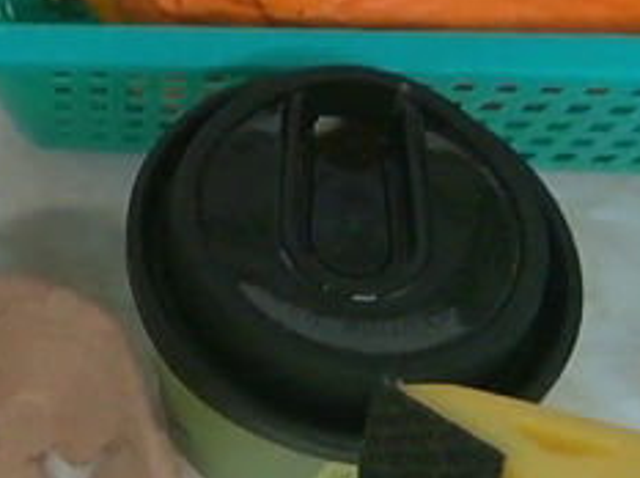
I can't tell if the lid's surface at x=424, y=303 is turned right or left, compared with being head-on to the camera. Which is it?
Right
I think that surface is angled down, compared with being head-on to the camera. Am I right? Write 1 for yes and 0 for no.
0
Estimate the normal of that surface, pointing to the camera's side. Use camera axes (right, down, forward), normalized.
x=0.15, y=-0.48, z=-0.87
